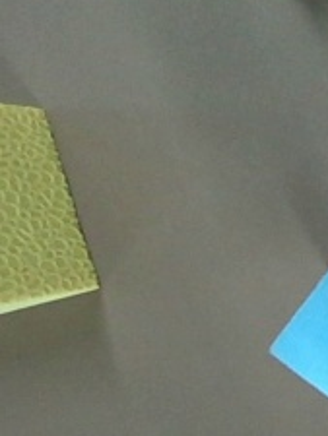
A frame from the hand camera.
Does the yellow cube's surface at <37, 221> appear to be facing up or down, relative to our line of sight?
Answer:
up
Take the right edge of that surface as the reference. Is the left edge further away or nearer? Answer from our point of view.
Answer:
nearer
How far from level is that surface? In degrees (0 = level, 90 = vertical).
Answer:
88 deg
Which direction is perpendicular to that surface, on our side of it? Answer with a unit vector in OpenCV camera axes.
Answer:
(0.79, -0.24, -0.56)
